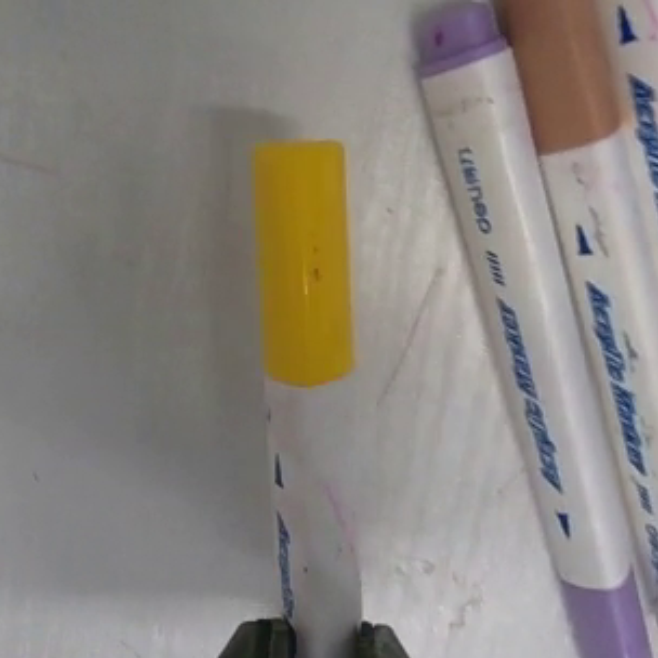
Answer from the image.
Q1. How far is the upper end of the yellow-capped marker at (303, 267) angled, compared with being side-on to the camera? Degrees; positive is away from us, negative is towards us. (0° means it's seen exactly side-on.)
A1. -5

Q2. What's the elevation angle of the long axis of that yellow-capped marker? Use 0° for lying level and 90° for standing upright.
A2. 3°

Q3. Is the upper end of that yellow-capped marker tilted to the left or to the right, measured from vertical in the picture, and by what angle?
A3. to the left by 5°

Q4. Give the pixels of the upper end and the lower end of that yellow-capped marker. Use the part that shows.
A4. (293, 142) and (313, 385)

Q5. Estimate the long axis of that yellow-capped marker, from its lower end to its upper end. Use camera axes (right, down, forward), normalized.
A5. x=-0.08, y=-0.99, z=-0.15

